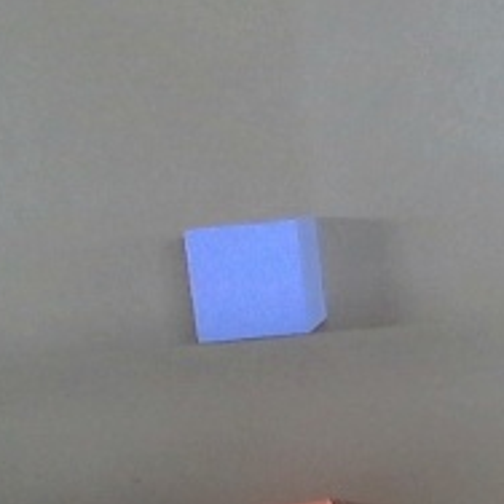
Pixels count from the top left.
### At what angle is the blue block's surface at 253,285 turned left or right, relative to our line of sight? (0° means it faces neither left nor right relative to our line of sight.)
left by 14 degrees

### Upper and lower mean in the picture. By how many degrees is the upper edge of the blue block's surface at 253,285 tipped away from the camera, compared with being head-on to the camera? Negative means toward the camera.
-8

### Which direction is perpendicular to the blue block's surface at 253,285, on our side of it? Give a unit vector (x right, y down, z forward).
x=-0.25, y=0.10, z=-0.96

